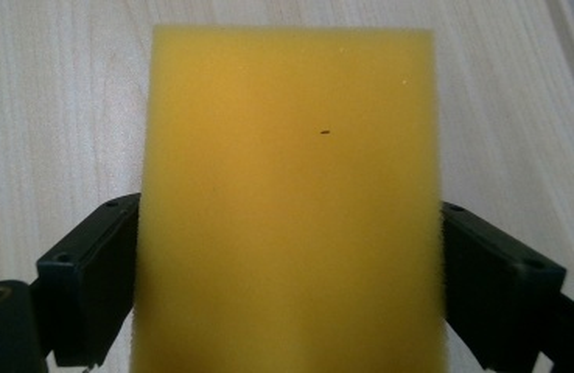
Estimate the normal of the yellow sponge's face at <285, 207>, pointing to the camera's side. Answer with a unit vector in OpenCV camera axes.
(0.14, -0.04, -0.99)
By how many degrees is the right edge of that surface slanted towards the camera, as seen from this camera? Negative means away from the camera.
-8
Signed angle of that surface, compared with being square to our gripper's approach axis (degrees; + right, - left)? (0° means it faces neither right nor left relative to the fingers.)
0
